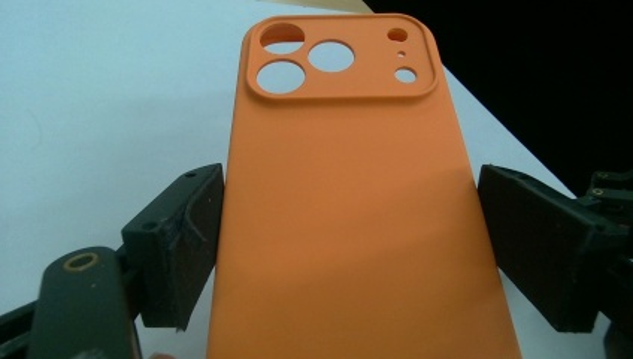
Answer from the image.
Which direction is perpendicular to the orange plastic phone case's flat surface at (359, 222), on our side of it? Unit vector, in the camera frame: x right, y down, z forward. [0.02, -0.41, -0.91]
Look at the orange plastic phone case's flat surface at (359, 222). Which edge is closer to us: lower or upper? The lower edge
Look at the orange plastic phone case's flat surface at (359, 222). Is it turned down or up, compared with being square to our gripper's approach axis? Up
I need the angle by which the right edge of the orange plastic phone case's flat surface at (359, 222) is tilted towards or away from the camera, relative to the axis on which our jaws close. 1 degree away from the camera
